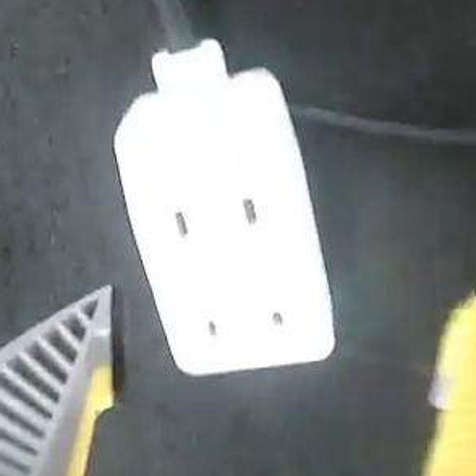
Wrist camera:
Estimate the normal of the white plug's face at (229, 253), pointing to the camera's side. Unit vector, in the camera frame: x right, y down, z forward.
x=-0.03, y=0.26, z=-0.97
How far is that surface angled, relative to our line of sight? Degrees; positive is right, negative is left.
-3
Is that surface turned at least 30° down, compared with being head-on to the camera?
no
